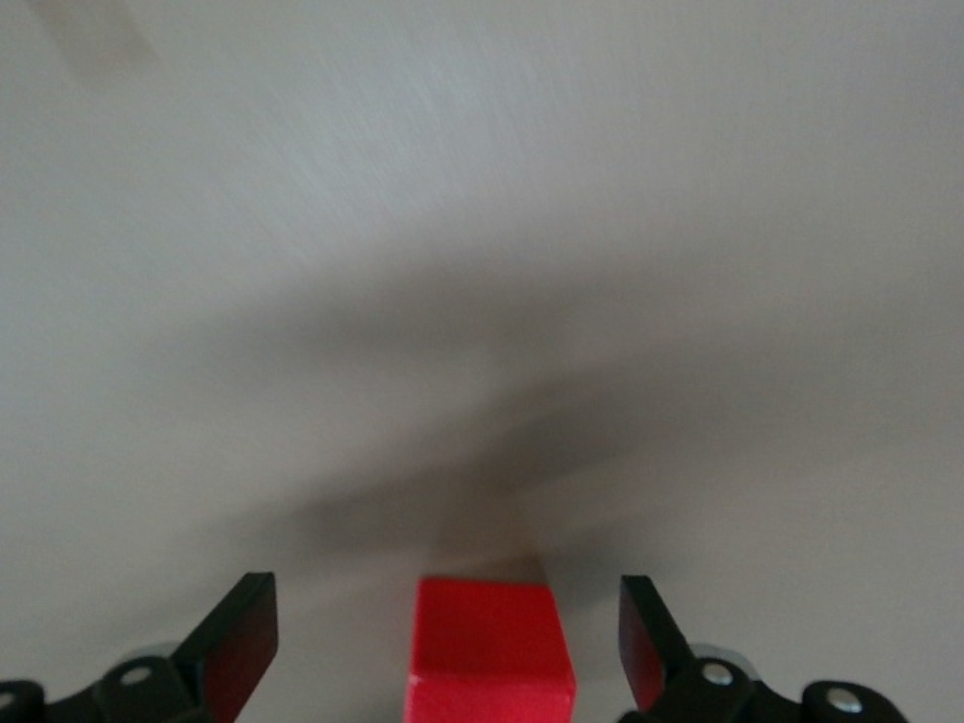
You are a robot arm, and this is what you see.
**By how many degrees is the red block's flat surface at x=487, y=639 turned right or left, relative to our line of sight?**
Right by 9 degrees.

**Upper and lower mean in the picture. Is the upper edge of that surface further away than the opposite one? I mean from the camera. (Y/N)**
Y

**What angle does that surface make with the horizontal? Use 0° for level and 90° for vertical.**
90 degrees.

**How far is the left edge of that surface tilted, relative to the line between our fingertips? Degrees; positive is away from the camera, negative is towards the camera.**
-7

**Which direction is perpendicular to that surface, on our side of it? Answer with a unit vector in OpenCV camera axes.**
x=0.10, y=-0.97, z=-0.23

